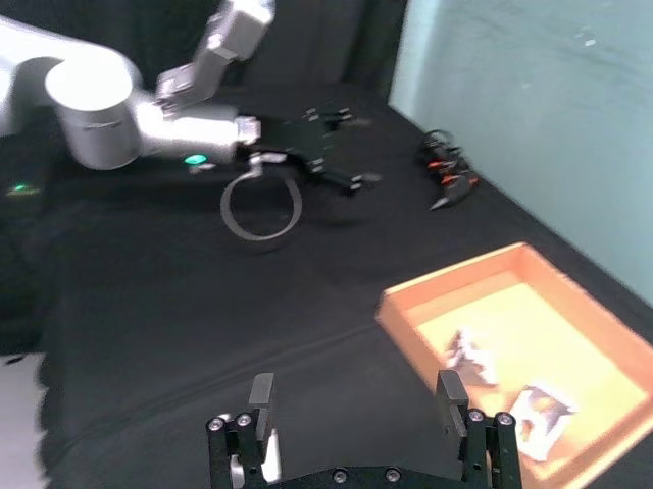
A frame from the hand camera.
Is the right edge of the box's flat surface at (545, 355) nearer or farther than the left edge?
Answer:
farther
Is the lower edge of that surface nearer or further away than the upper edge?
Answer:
nearer
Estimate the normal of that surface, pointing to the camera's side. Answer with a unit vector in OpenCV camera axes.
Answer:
x=0.15, y=-0.74, z=-0.66
